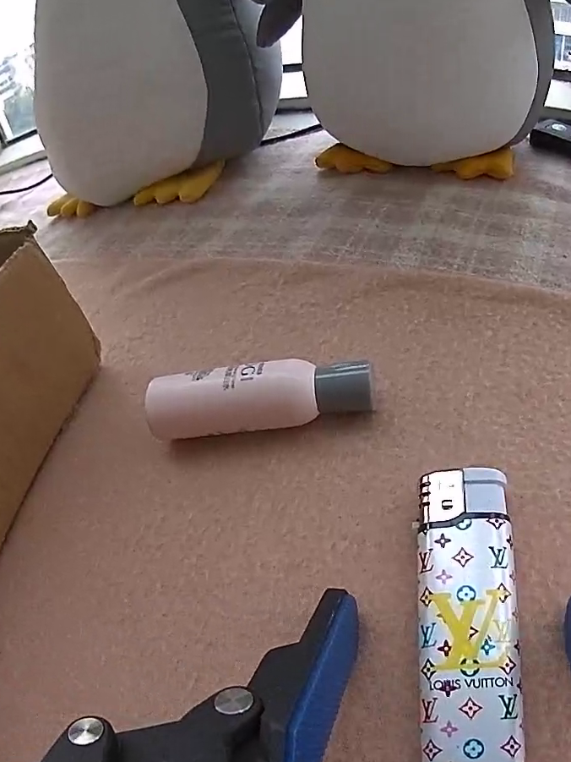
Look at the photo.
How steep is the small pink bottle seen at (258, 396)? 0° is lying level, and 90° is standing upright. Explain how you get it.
Ends: right (372, 383); left (146, 412)
Axis, left to right (right, down, forward): (0.98, -0.11, -0.17)
Up: (-0.27, -0.64, -0.72)
Result: 5°
